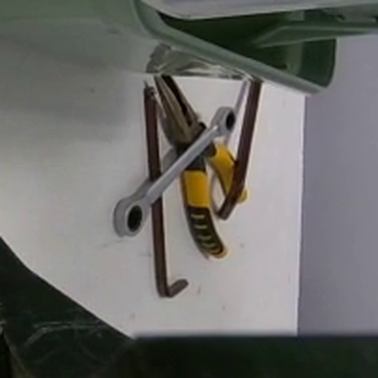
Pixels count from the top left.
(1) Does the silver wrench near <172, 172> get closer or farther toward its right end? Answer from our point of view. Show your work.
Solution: Ends: right <234, 111>; left <113, 230>
Axis, left to right (right, down, forward): (0.48, -0.52, 0.71)
Result: Farther
